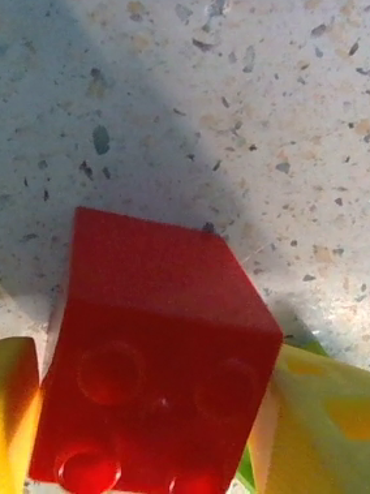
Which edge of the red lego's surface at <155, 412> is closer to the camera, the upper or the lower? the upper edge
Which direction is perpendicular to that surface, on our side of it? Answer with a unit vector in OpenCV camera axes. (0.15, 0.36, -0.92)
